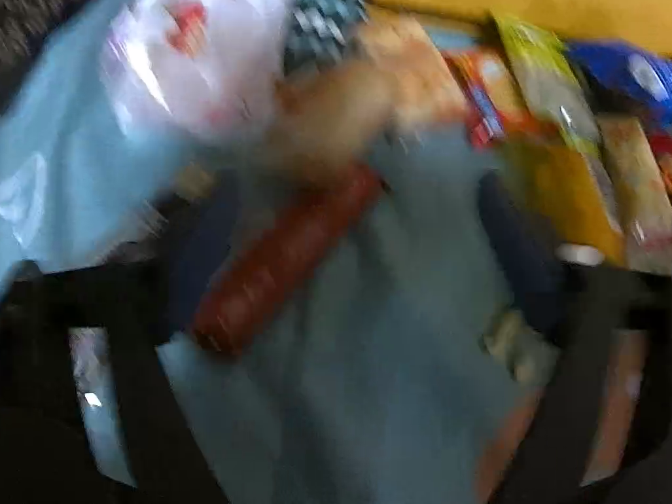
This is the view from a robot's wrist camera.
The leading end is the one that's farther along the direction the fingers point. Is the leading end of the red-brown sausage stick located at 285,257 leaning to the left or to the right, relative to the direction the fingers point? To the right
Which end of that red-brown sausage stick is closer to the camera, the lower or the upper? The lower end
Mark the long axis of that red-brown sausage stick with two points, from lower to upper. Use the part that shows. 199,344 and 367,164
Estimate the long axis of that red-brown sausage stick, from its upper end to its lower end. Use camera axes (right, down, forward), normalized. [-0.61, 0.75, -0.25]
